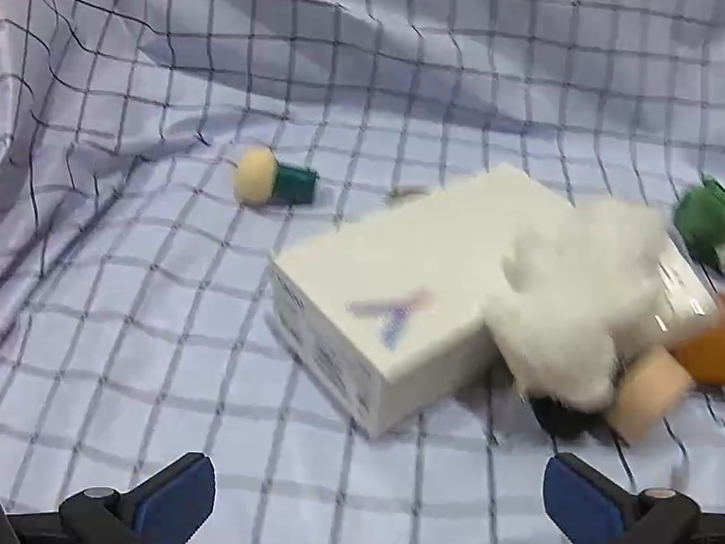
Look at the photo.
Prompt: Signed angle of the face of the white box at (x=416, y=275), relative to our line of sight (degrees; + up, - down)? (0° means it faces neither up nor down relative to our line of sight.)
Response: 47

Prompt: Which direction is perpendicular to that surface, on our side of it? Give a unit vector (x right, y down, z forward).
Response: x=0.07, y=-0.73, z=-0.68

